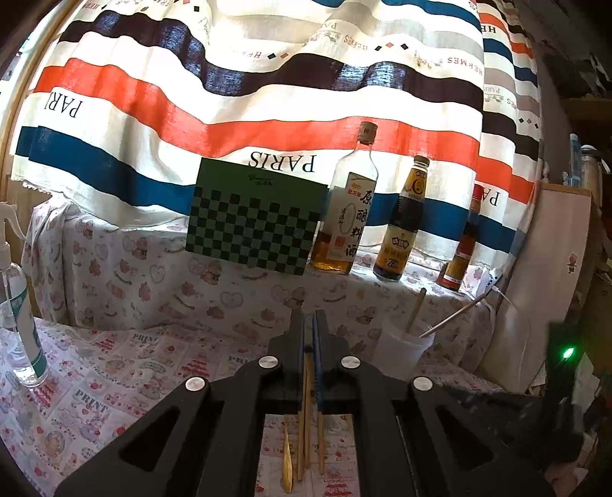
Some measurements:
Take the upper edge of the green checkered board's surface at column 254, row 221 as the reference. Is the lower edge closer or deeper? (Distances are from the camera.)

deeper

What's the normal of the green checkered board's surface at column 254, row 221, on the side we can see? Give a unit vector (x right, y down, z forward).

(0.13, 0.29, -0.95)

